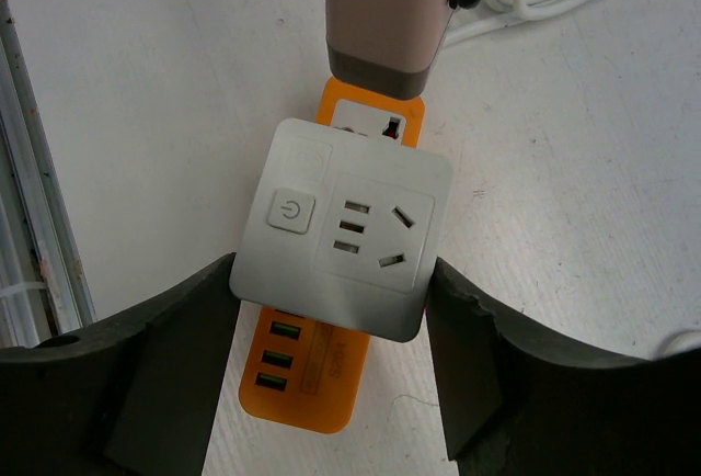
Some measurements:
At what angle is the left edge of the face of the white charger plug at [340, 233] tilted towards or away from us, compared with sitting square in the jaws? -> 1 degree towards us
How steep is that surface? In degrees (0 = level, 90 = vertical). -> 4 degrees
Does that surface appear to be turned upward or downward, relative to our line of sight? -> Upward
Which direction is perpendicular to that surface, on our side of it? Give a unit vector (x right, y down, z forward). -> x=0.02, y=-0.13, z=-0.99
